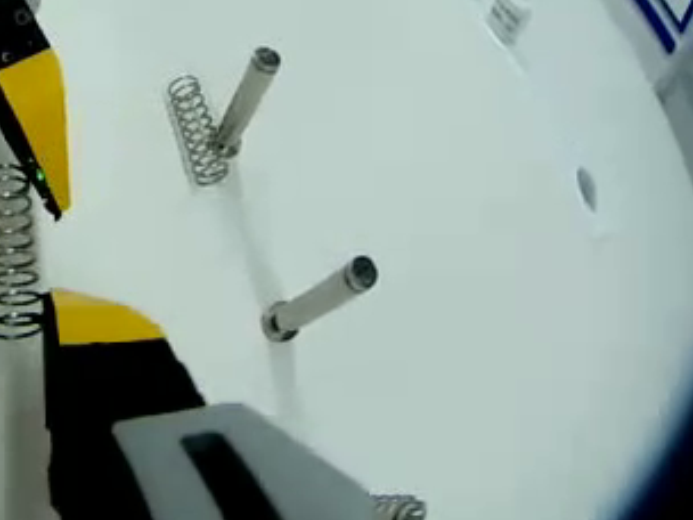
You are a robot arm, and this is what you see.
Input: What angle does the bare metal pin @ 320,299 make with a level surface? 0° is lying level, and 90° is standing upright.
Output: 89 deg
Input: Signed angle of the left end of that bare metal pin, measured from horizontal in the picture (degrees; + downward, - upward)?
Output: 31
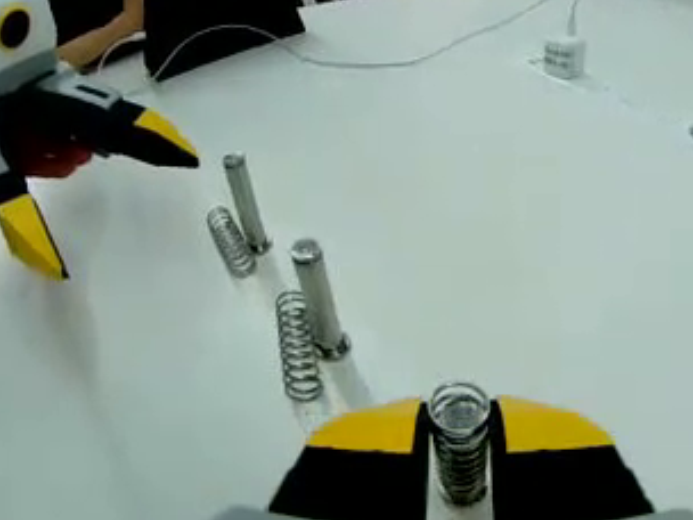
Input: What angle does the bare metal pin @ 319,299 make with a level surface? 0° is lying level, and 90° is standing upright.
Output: 89 deg
